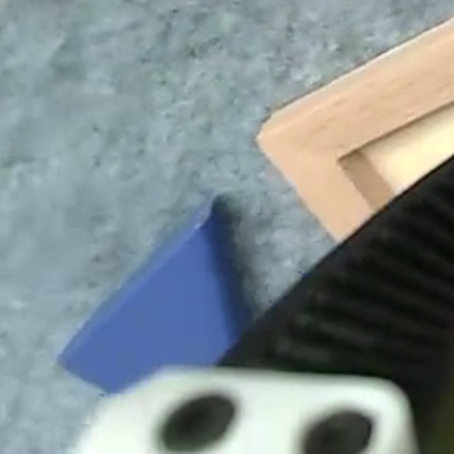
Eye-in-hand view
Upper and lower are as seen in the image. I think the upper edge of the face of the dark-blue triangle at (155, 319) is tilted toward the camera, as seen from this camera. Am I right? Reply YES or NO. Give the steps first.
Normal (right, down, forward): [-0.32, 0.60, -0.73]
Result: YES
